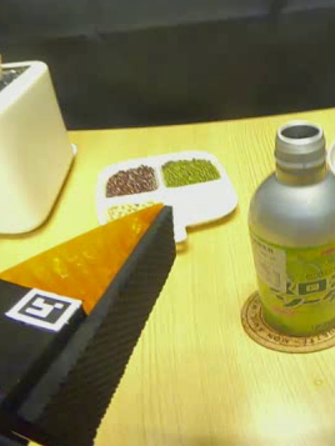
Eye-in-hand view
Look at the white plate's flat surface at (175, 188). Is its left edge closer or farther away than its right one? Farther away
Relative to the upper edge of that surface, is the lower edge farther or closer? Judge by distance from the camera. Closer
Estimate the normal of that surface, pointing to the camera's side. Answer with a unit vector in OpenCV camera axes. (-0.17, -0.71, -0.68)
